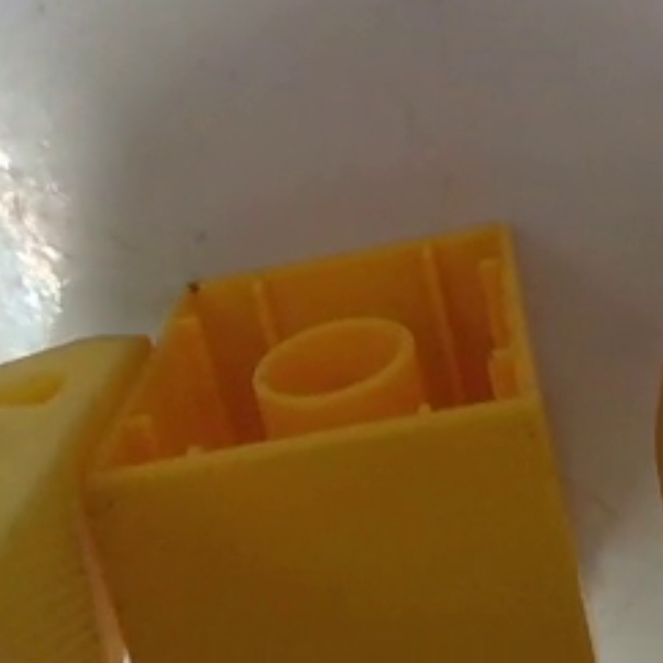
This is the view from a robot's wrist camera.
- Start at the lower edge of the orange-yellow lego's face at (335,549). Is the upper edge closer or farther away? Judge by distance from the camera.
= closer
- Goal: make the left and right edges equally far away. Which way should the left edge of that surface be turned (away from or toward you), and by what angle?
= turn it 6° toward me
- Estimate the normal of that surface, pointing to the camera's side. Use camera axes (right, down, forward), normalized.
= (-0.10, 0.39, -0.92)
